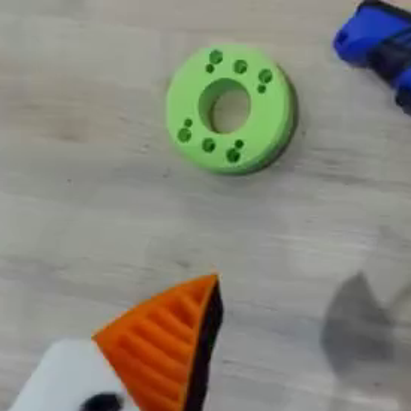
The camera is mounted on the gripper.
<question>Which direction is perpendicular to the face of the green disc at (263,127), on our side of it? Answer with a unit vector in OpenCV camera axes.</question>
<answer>[-0.41, -0.12, -0.91]</answer>
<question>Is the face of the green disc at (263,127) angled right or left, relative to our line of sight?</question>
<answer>left</answer>
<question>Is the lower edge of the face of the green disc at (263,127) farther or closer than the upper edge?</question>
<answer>closer</answer>
